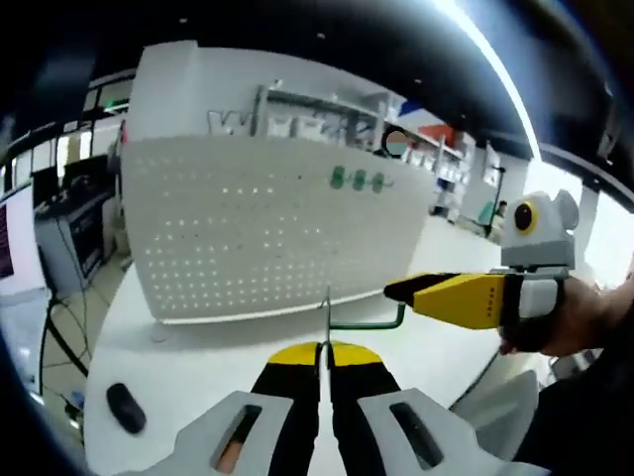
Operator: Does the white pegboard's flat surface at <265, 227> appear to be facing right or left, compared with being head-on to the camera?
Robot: Right
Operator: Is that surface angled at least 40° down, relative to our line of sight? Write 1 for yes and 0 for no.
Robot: 0
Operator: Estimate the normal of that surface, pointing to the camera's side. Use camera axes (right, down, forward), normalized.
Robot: x=0.41, y=0.40, z=-0.82
